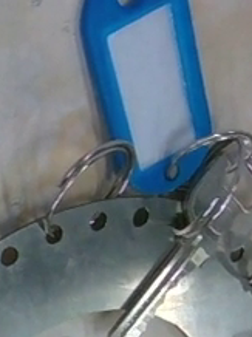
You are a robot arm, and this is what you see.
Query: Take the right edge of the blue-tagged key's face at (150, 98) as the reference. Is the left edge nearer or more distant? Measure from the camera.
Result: nearer
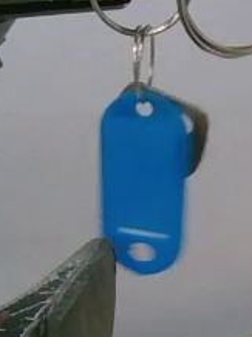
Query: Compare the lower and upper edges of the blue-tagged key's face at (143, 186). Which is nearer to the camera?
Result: the upper edge
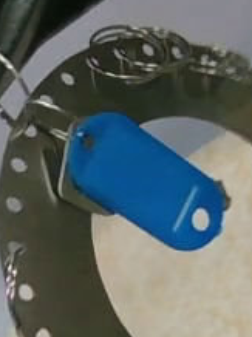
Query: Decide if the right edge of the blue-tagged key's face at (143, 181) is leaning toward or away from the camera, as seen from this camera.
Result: away from the camera
